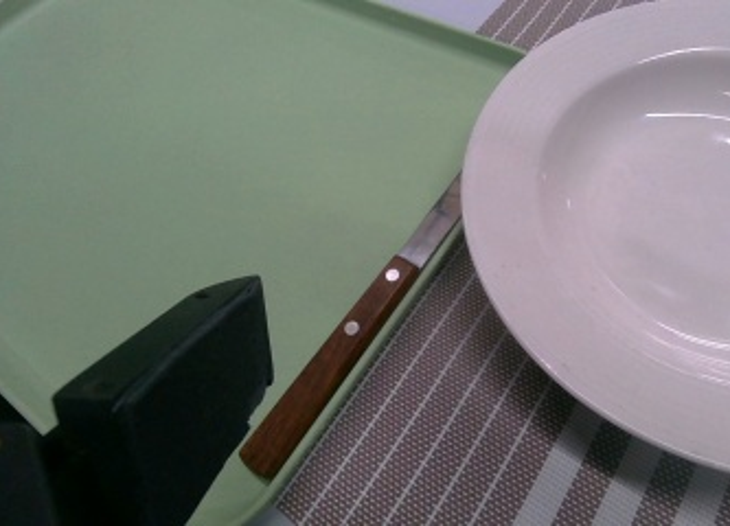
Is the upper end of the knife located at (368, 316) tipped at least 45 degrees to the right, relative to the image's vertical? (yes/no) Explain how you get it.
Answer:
Ends: upper (469, 182); lower (252, 471)
Result: no
